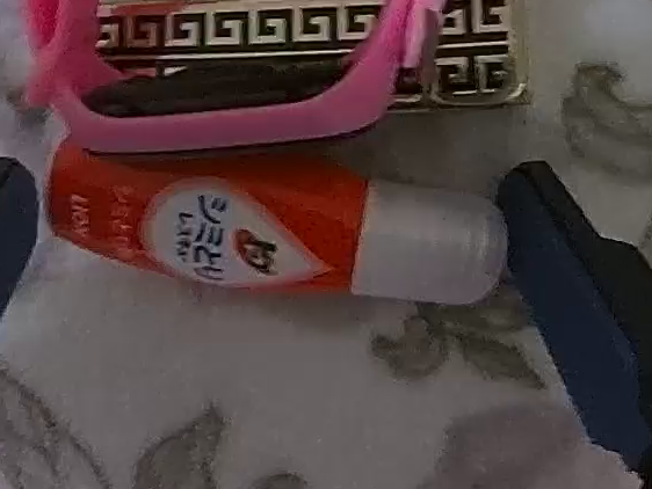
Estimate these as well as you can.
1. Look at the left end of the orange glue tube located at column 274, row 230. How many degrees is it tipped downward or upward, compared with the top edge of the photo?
upward by 6°
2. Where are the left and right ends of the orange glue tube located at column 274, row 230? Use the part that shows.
column 44, row 197 and column 506, row 246
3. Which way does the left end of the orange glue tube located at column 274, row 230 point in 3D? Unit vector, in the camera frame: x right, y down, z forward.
(-1.00, -0.10, 0.01)
